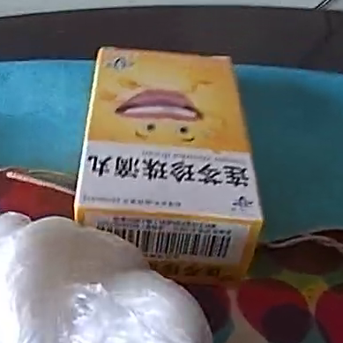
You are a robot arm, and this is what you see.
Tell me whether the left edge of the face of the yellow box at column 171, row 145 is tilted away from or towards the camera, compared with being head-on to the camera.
towards the camera

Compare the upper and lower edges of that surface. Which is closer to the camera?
the lower edge

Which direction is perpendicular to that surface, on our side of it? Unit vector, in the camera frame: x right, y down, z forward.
(0.12, -0.74, -0.67)

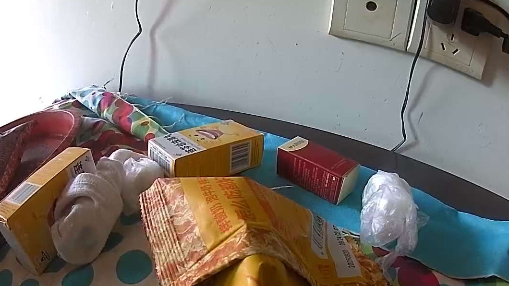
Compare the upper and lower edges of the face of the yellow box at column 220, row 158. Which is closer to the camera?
the upper edge

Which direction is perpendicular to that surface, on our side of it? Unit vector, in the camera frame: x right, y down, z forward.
(0.65, 0.25, -0.72)

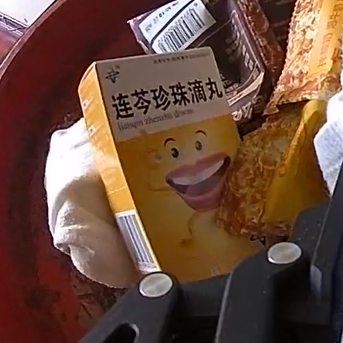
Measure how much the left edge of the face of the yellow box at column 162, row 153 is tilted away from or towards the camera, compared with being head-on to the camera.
towards the camera by 9 degrees

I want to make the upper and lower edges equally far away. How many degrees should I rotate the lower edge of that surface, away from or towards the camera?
turn it away from the camera by 7 degrees

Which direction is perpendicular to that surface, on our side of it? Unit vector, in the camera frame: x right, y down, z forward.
(0.17, -0.08, -0.98)

